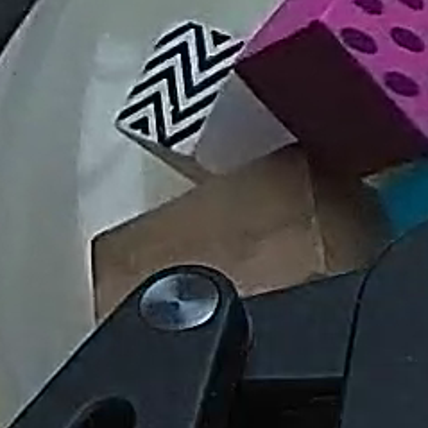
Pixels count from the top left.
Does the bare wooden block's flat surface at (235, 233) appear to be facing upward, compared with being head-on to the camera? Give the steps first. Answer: Normal (right, down, forward): [-0.64, -0.37, -0.68]
Result: Yes.
